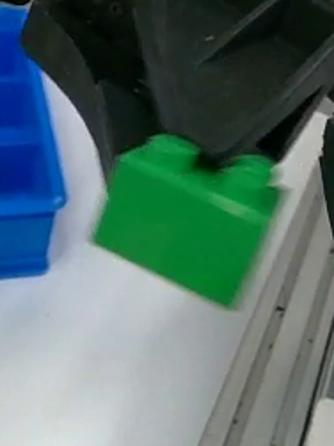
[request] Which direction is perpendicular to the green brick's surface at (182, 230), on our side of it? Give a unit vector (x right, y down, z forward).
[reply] [-0.30, 0.37, -0.88]
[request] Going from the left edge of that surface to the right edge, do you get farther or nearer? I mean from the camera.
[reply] nearer
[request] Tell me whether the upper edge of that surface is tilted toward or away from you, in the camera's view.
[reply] toward me
